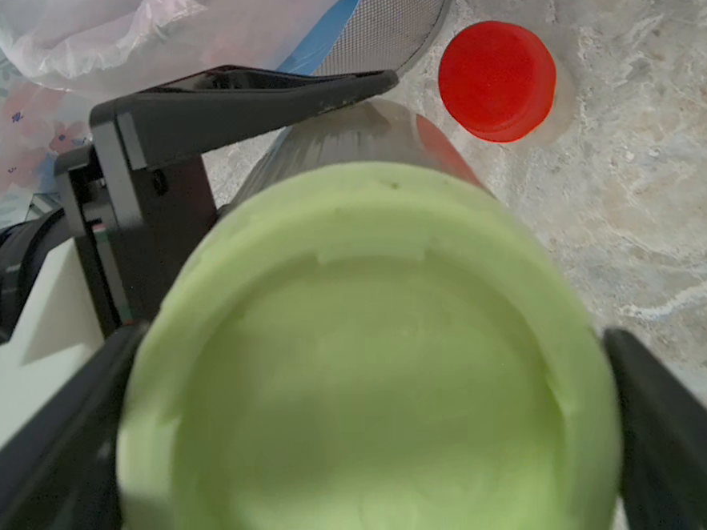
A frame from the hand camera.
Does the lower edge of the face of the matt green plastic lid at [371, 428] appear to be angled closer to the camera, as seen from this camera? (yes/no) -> no
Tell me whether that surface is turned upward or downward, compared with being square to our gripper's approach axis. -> up
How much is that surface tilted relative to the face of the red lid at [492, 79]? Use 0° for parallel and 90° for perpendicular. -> 29 deg
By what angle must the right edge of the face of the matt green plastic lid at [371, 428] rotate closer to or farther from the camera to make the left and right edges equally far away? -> 0 deg
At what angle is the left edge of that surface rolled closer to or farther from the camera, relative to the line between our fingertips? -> closer by 1 deg
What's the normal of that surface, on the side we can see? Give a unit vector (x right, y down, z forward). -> x=-0.04, y=0.44, z=-0.90
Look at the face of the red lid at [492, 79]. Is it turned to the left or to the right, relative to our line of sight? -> left
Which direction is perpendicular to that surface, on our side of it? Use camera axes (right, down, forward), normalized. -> x=-0.48, y=0.19, z=-0.86
